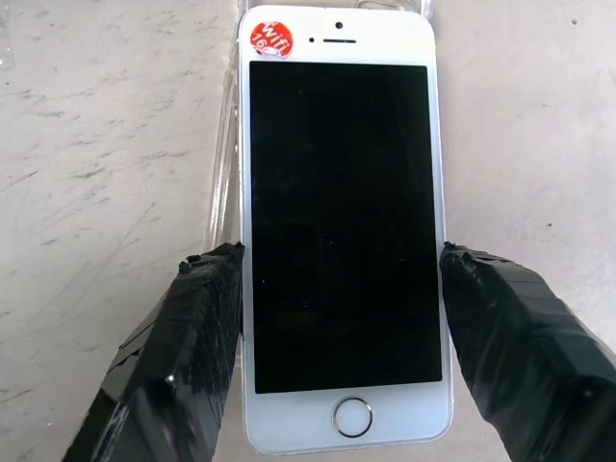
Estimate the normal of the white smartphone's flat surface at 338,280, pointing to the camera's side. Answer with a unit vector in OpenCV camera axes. x=0.06, y=-0.08, z=-0.99
